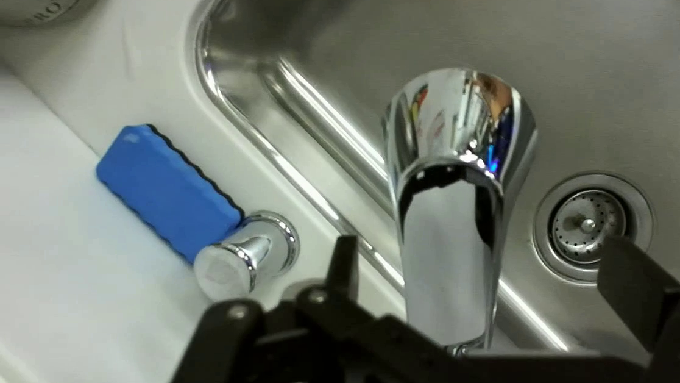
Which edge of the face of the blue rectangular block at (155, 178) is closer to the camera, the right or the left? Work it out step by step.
Normal (right, down, forward): [-0.35, 0.00, -0.94]
Result: right

